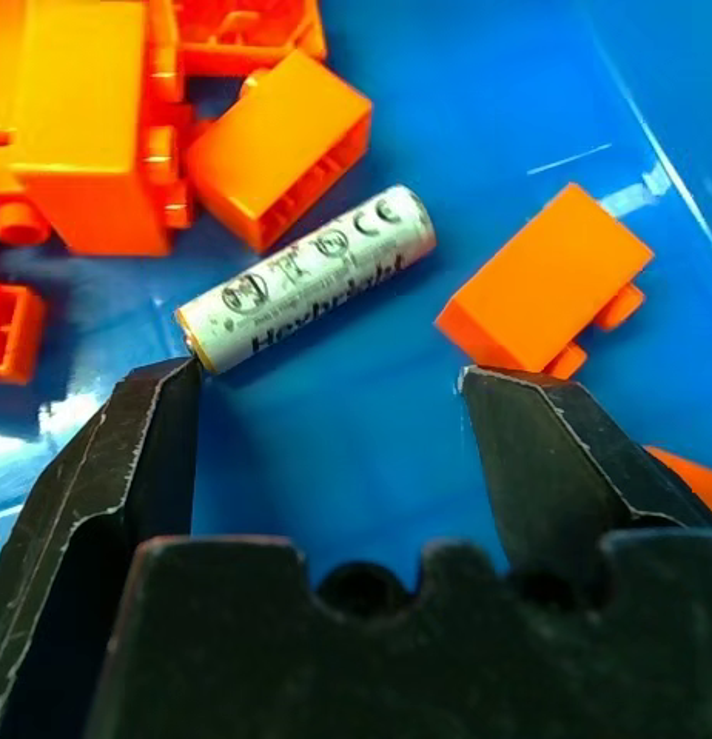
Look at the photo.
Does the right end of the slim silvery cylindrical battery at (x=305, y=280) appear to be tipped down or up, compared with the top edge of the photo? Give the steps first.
Ends: right (x=425, y=208); left (x=189, y=351)
Result: up
